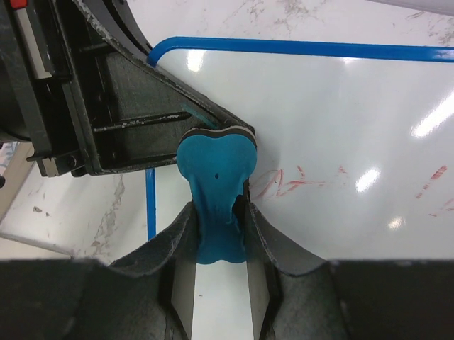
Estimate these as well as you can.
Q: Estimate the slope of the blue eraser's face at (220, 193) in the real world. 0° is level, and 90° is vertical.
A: 33 deg.
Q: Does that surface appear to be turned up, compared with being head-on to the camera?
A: Nope.
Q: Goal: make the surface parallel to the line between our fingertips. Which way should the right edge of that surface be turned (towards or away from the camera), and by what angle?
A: Turn it towards the camera by 3 deg.
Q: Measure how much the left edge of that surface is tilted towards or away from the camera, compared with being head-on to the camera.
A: Towards the camera by 2 deg.
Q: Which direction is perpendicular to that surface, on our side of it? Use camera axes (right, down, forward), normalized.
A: [0.06, 0.19, -0.98]
